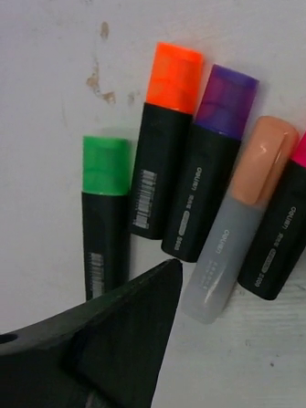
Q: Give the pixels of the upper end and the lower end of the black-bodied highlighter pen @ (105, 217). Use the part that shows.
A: (105, 137) and (105, 298)
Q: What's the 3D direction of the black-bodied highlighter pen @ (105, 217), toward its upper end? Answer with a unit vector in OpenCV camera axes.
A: [0.02, -0.99, -0.16]
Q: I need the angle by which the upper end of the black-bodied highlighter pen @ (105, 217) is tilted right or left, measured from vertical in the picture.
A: 0°
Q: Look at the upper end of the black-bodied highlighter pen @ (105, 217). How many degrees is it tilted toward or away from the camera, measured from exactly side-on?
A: toward the camera by 12°
